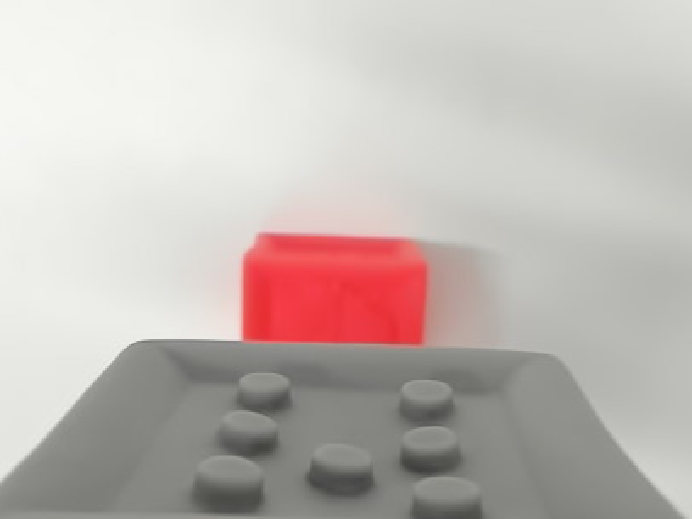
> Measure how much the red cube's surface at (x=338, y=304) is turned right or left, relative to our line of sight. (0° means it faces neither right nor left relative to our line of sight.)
1 degree right
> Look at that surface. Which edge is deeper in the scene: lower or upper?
Lower
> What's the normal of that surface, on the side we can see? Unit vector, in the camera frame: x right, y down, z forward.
[0.03, 0.13, -0.99]
